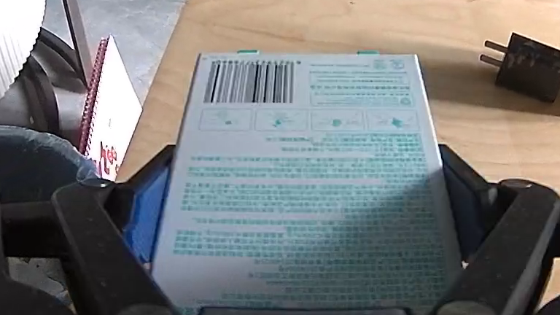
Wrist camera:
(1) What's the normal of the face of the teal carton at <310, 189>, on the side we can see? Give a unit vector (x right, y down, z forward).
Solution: (-0.03, -0.65, -0.76)
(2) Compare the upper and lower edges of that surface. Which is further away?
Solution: The upper edge.
